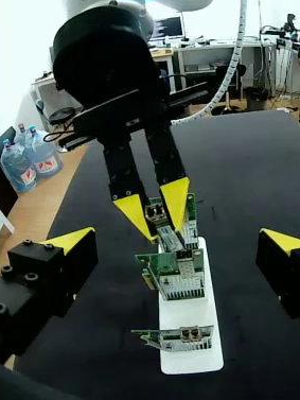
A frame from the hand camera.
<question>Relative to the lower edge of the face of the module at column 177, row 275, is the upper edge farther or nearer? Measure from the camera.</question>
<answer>nearer</answer>
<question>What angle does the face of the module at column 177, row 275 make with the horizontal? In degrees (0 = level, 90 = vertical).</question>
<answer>88 degrees</answer>
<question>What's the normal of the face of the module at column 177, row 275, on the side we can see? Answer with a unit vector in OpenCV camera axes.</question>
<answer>[-0.06, 0.69, -0.72]</answer>
